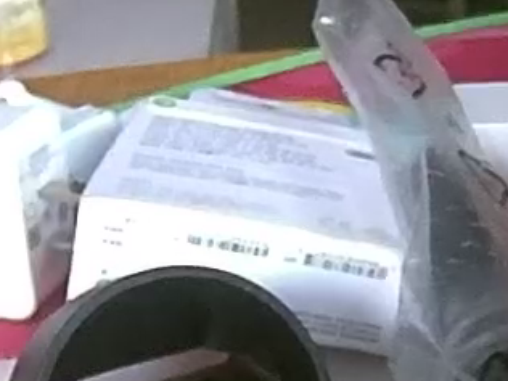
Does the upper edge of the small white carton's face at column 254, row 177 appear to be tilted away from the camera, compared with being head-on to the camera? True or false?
True.
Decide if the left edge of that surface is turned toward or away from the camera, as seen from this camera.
Toward the camera.
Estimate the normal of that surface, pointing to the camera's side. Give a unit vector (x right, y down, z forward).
[0.11, -0.91, -0.39]
